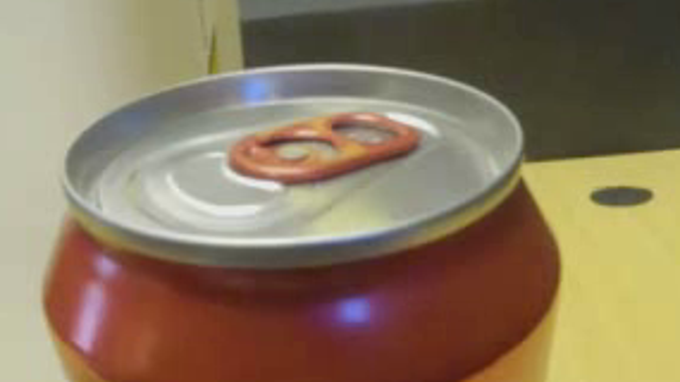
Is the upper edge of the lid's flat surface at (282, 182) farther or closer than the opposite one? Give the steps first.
Normal (right, down, forward): (-0.06, -0.86, -0.51)
Result: farther
